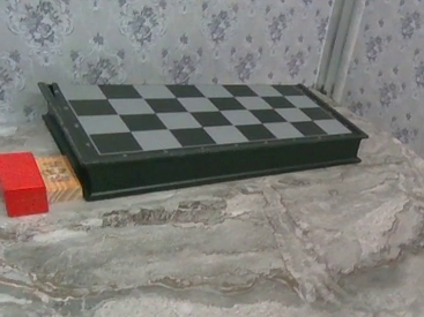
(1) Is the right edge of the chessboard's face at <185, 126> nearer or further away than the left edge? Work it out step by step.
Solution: Normal (right, down, forward): (0.10, -0.86, -0.50)
Result: further away
